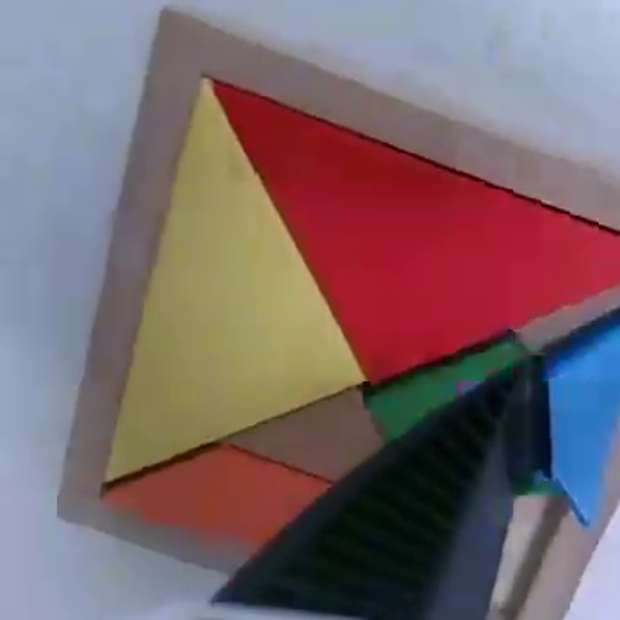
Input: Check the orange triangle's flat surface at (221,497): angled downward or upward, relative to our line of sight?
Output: Downward.
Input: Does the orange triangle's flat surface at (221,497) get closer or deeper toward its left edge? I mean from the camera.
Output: Deeper.
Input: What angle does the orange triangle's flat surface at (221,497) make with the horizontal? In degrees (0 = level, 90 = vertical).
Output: 1°.
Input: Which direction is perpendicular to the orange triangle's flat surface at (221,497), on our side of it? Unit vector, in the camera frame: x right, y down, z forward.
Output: [-0.37, 0.35, -0.86]
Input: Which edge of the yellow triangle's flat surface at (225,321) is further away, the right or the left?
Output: The left edge.
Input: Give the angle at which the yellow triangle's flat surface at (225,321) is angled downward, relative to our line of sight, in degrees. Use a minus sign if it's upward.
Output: 24
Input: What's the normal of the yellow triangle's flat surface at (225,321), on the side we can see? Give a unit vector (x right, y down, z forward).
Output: [-0.38, 0.35, -0.85]
